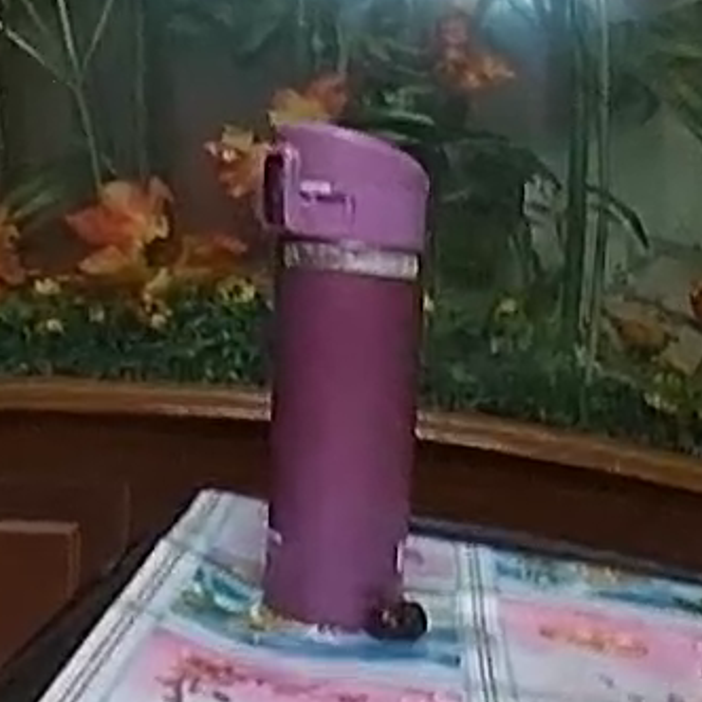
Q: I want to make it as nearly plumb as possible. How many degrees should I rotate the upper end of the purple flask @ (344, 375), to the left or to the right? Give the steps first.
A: Ends: upper (348, 122); lower (329, 633)
Axis, lower to upper (right, down, forward): x=0.07, y=-0.99, z=-0.09
Up: x=0.12, y=-0.99, z=-0.07
Result: Turn it 3 degrees right
